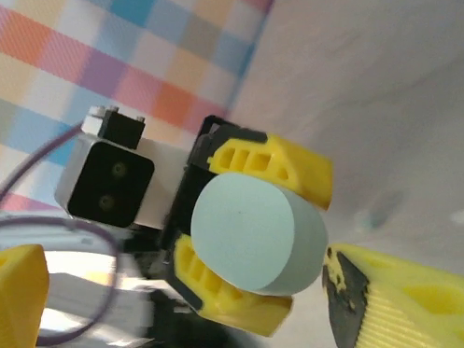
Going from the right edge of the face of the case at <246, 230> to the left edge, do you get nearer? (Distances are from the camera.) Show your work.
Normal (right, down, forward): x=-0.67, y=-0.22, z=-0.71
Result: no
